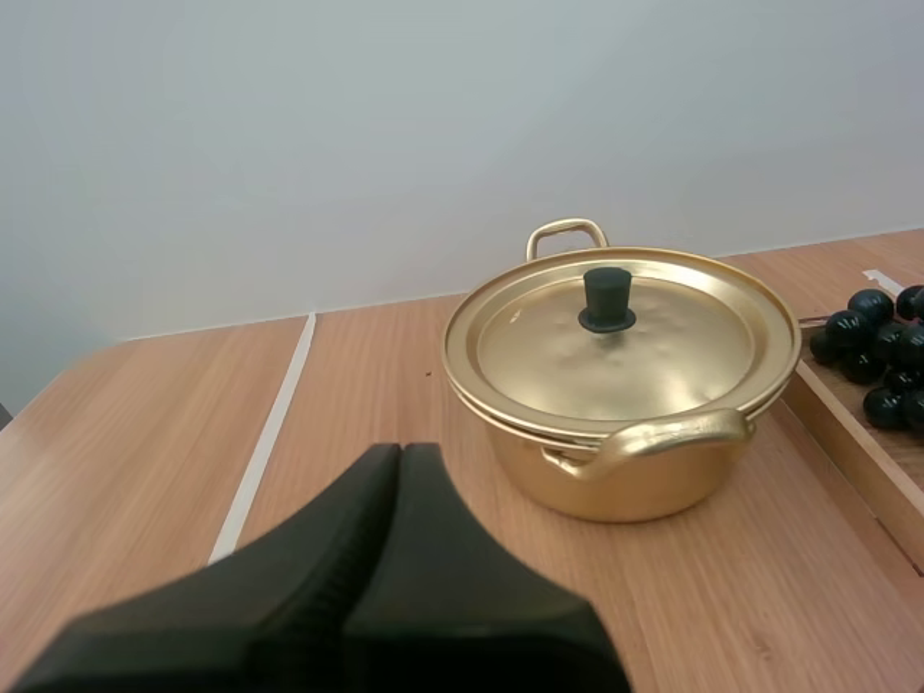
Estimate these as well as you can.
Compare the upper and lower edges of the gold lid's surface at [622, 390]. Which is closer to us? Lower.
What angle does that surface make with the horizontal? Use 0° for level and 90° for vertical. 2°.
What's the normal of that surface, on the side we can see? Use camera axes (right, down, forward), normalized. (-0.16, -0.82, -0.56)
